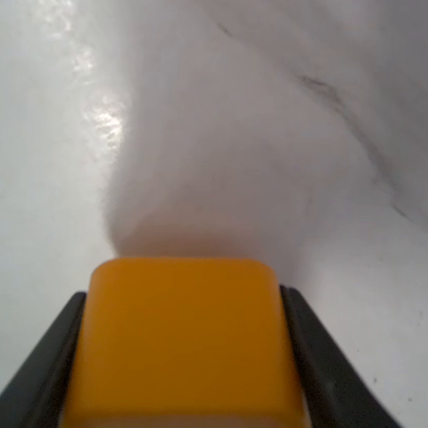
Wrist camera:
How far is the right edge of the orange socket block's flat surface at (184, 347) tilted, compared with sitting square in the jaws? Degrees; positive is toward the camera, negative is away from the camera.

-3

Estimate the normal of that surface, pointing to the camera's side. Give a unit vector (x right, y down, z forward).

(0.10, -0.37, -0.92)

